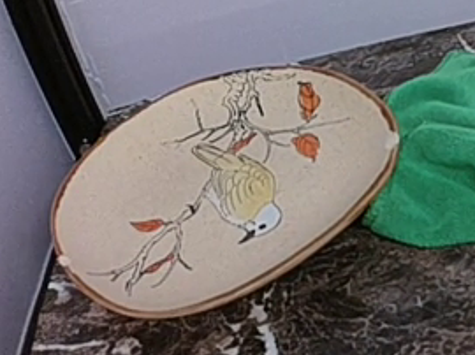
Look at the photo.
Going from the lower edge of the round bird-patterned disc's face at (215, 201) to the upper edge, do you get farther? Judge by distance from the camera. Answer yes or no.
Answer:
yes
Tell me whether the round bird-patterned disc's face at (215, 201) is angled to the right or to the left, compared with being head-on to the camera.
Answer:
to the left
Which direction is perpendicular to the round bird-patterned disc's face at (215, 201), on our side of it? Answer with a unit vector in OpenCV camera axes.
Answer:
x=-0.32, y=-0.77, z=-0.56
